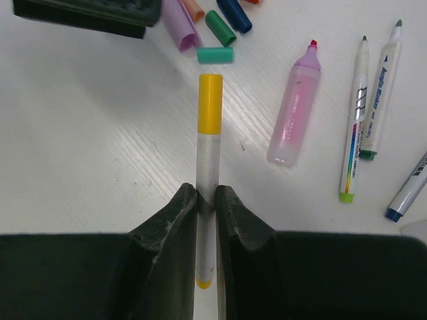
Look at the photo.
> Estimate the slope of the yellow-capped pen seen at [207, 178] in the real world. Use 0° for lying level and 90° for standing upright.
9 degrees.
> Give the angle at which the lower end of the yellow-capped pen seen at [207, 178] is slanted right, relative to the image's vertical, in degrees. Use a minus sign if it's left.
-2
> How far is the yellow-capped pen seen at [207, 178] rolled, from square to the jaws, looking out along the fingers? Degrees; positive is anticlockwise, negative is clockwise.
-2
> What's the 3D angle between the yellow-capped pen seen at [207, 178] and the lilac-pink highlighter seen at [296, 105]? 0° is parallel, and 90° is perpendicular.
14 degrees.
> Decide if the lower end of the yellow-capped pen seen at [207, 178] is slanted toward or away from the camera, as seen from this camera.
Away from the camera.
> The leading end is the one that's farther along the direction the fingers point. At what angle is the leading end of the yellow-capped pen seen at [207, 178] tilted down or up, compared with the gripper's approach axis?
Up by 49 degrees.
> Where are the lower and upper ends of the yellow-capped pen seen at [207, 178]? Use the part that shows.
[204, 289] and [211, 74]
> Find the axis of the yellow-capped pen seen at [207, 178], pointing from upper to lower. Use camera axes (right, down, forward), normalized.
x=-0.03, y=0.99, z=0.17
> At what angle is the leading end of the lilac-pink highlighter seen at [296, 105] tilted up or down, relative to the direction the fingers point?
Up by 43 degrees.
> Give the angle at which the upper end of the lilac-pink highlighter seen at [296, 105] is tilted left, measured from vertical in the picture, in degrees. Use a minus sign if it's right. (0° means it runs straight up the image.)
-15
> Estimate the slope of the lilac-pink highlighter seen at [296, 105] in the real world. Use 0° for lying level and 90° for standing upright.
0 degrees.
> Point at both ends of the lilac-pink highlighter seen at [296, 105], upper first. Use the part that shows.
[314, 40] and [281, 164]
